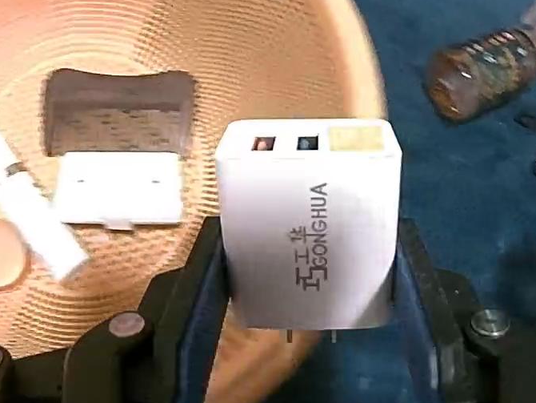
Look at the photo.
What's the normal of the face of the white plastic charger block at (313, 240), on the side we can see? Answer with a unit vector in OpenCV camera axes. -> (-0.11, 0.43, -0.89)
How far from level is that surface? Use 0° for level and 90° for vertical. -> 42 deg.
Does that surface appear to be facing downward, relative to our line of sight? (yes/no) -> Yes.
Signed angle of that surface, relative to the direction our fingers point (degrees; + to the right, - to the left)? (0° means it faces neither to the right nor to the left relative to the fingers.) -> -1
